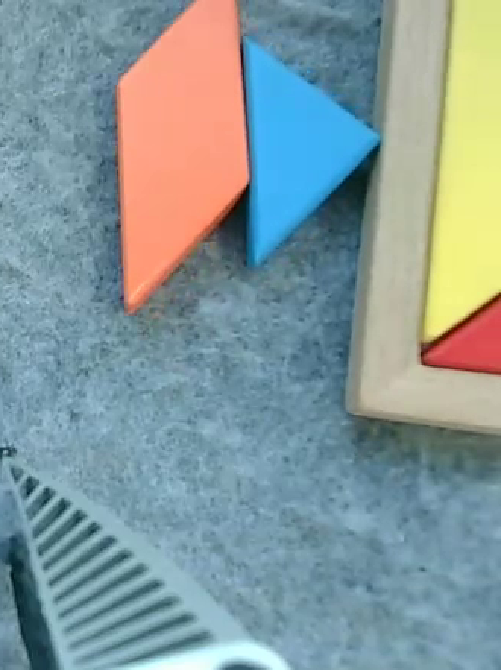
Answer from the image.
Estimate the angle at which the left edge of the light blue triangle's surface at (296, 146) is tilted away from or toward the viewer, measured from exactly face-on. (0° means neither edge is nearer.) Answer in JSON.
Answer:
{"direction": "toward", "degrees": 12}
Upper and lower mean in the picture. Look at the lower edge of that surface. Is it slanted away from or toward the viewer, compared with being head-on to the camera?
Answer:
toward
